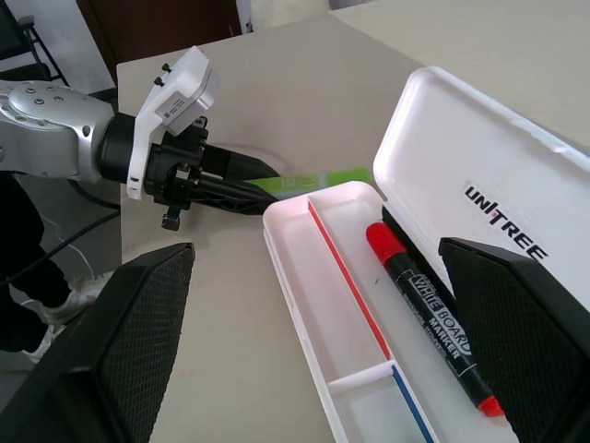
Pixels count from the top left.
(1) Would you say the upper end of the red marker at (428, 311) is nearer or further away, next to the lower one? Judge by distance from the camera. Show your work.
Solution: Ends: upper (372, 224); lower (496, 417)
Axis, lower to upper (right, down, forward): (-0.27, -0.65, 0.71)
Result: Further away
